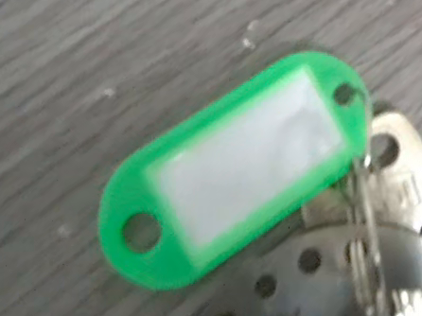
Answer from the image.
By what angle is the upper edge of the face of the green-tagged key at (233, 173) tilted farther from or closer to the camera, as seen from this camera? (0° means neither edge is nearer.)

Closer by 6 degrees.

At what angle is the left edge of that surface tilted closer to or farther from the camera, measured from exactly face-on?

Farther by 1 degree.

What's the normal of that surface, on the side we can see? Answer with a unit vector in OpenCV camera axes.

x=-0.06, y=0.08, z=-1.00

